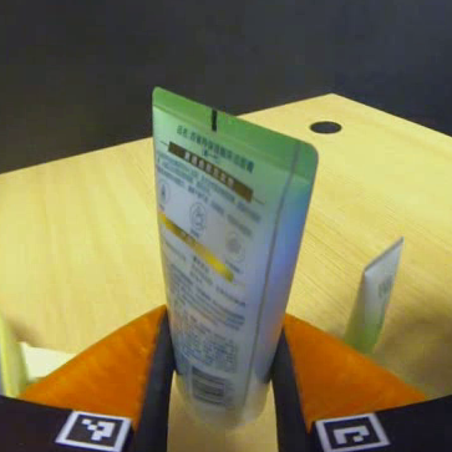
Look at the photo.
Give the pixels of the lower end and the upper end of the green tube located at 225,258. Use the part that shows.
224,426 and 224,87

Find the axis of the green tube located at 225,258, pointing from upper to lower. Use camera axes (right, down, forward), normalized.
(0.00, 0.87, 0.49)

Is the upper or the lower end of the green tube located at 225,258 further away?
the lower end

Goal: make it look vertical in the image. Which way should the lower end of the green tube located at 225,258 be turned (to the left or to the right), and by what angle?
0°

